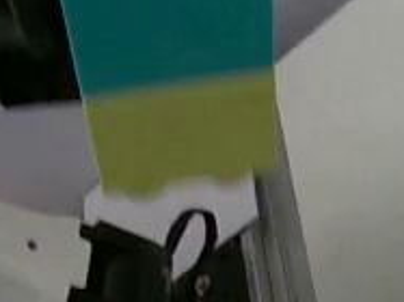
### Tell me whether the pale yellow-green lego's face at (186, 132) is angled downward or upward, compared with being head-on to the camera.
Down

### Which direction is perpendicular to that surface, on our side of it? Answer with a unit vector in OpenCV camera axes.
[0.15, 0.53, -0.84]

